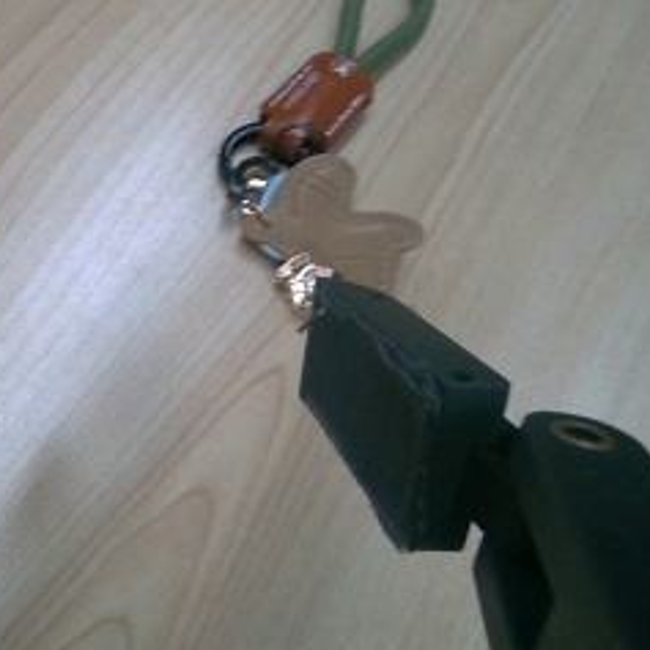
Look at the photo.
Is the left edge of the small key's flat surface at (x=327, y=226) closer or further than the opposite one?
Closer

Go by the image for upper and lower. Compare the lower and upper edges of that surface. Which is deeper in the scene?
Upper

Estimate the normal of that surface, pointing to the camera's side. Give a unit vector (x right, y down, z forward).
(0.14, -0.10, -0.98)

